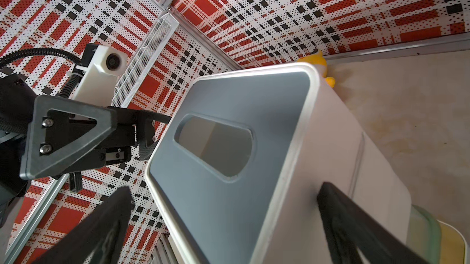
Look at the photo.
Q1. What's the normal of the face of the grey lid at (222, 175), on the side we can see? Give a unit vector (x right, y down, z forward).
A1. x=-0.69, y=-0.42, z=-0.59

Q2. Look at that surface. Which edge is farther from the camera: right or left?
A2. left

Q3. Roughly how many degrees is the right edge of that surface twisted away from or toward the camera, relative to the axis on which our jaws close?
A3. 47° toward

